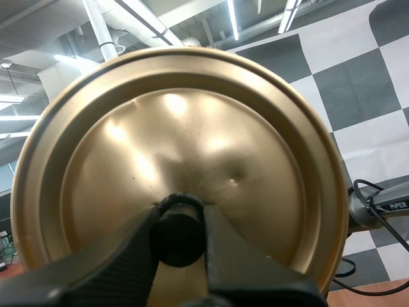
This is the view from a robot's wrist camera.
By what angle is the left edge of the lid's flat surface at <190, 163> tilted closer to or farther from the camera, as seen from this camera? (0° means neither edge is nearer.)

4 degrees farther

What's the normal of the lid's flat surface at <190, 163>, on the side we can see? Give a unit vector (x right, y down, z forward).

(-0.02, -0.01, -1.00)

